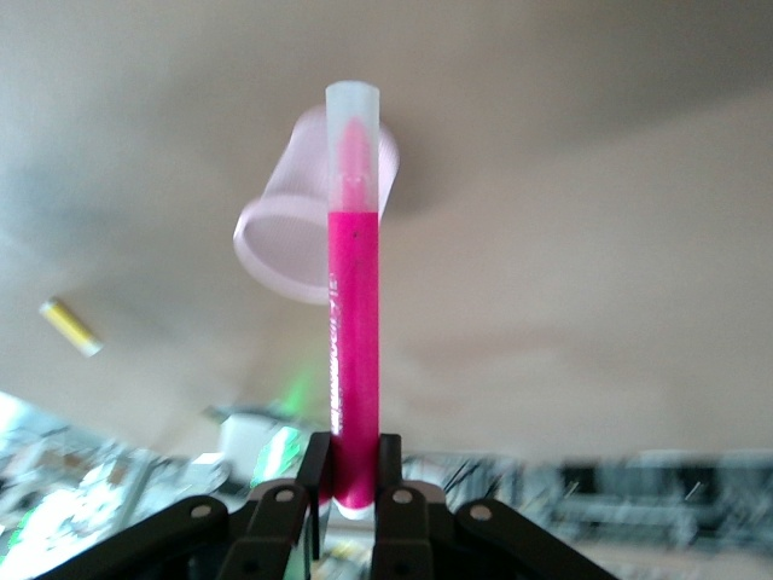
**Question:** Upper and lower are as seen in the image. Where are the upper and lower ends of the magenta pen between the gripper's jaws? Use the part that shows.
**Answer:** (354, 81) and (354, 518)

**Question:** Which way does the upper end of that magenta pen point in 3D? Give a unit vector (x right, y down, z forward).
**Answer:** x=0.01, y=-0.99, z=-0.13

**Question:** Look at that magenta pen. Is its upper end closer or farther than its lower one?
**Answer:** Closer.

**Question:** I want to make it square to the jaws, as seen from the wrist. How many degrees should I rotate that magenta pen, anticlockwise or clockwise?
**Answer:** Turn it 1 degree anticlockwise.

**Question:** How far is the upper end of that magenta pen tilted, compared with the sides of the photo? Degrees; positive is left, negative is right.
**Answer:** 0

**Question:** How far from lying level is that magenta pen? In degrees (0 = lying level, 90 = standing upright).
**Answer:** 45 degrees.

